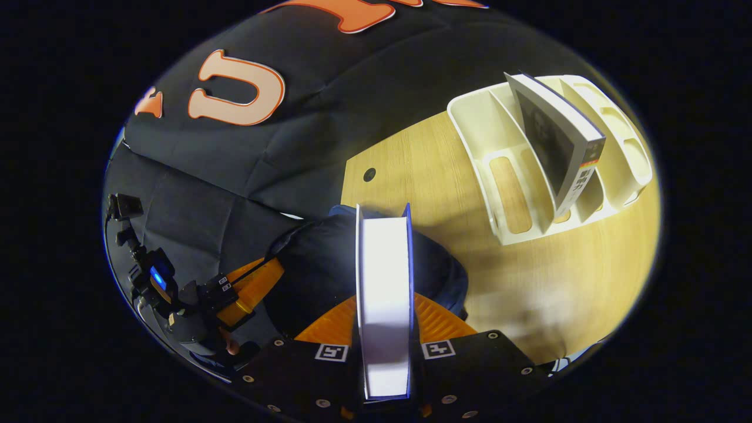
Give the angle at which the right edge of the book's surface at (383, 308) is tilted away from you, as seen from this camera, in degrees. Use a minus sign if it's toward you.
-1
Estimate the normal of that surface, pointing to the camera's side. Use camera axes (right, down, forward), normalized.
(-0.06, -0.39, -0.92)
